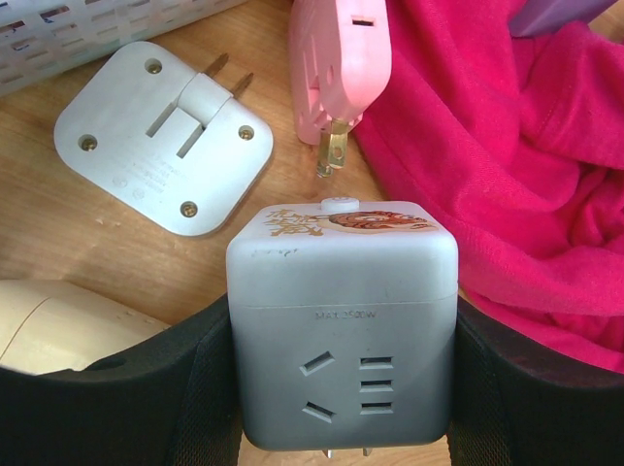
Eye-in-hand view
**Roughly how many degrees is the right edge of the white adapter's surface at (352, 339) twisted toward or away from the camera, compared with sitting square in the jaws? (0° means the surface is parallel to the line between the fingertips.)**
away from the camera by 2 degrees

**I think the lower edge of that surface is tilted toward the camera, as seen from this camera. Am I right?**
no

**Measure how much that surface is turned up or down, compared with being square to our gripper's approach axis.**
up by 39 degrees

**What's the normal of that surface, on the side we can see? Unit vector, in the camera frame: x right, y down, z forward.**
(-0.07, 0.17, -0.98)

